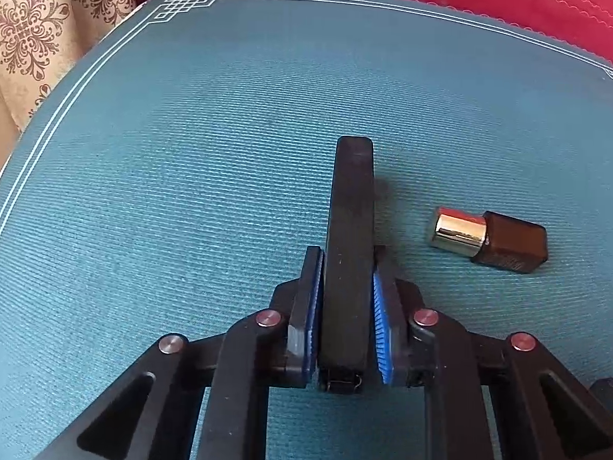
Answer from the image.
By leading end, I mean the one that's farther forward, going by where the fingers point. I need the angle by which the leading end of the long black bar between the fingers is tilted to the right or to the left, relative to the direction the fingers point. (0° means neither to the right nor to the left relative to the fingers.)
To the right by 4 degrees.
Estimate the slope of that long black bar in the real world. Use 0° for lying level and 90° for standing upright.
0 degrees.
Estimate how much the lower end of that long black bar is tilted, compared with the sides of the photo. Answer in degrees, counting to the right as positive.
-2
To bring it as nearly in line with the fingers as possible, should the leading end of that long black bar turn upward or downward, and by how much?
Turn it downward by 34 degrees.
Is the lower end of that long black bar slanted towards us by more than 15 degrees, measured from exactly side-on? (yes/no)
Yes.
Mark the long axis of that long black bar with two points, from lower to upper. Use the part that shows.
344,392 and 354,136
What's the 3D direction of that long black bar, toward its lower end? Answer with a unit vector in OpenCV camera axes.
x=-0.11, y=0.86, z=-0.50
